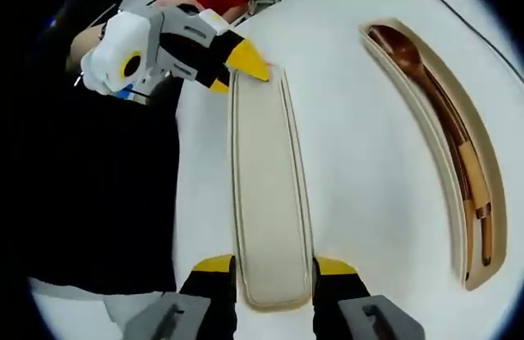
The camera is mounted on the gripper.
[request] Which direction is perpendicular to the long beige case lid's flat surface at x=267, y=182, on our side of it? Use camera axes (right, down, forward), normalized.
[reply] (-0.04, -0.30, -0.95)
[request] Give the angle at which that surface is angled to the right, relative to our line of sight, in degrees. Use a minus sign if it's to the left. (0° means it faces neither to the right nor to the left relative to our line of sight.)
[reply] -1
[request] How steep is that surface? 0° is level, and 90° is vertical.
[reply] 33°
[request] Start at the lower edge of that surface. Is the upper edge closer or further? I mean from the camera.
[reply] further
